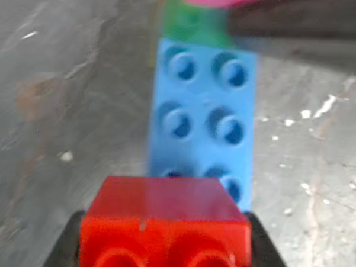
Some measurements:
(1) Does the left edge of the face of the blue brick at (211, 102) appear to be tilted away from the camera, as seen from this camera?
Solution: no
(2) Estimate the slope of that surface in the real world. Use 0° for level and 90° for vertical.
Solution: 4 deg
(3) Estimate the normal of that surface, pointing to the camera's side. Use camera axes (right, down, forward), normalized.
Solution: [0.14, 0.05, -0.99]
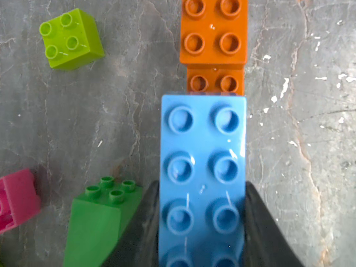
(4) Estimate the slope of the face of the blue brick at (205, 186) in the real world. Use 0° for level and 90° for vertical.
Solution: 9 deg
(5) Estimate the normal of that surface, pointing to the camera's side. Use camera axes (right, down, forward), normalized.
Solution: [-0.07, 0.17, -0.98]
